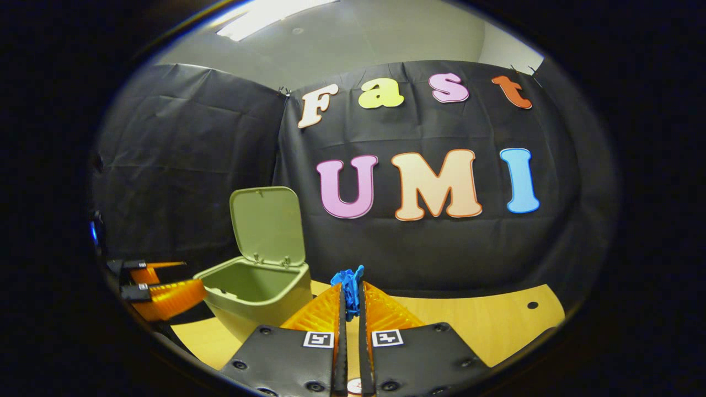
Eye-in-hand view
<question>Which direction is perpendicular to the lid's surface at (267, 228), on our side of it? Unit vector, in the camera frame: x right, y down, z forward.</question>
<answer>[-0.05, 0.07, -1.00]</answer>
